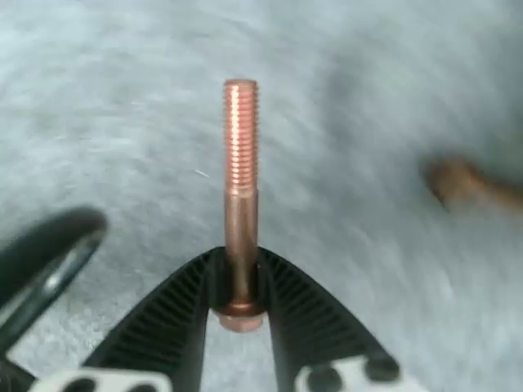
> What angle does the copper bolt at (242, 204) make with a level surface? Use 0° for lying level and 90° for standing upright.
3 degrees
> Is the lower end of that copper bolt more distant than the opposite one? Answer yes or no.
yes
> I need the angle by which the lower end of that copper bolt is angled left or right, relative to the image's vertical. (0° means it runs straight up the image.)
1 degree right
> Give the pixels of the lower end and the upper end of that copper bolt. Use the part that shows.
(244, 331) and (241, 79)
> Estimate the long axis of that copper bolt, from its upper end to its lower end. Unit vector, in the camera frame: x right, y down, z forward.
x=-0.01, y=0.92, z=0.39
